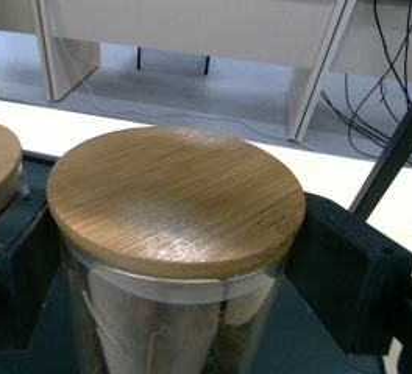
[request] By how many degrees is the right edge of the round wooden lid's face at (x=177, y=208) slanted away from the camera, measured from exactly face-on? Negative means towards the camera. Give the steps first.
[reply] Normal (right, down, forward): [0.14, -0.79, -0.60]
Result: 8
